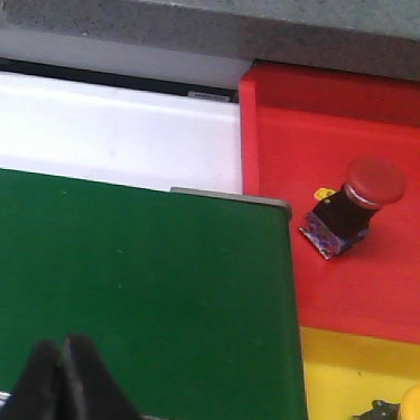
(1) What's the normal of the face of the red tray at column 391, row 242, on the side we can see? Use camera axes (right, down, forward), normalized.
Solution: [0.26, -0.60, -0.75]
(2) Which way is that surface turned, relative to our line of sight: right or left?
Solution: Right
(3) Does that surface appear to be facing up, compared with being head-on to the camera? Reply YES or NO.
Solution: YES
